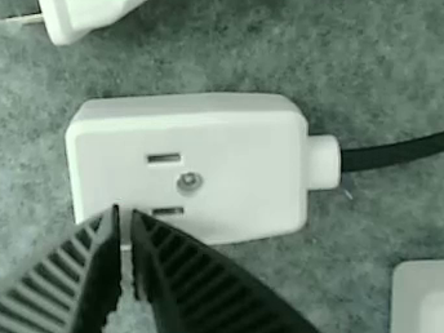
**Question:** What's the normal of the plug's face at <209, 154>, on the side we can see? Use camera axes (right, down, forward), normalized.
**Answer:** (0.10, 0.28, -0.96)

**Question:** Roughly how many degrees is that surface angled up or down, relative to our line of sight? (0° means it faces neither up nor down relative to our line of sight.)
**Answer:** down by 15°

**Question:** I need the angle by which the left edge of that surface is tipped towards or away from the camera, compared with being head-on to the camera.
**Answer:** towards by 5°

